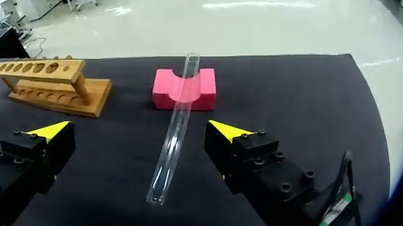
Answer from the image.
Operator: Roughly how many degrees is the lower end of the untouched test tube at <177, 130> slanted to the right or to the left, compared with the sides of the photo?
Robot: 16 degrees left
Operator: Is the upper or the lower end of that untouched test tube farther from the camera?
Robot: Upper
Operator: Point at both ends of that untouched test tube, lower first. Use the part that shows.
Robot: <152, 203> and <195, 53>
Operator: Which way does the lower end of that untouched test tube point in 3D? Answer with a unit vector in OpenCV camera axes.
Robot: (-0.19, 0.93, -0.32)
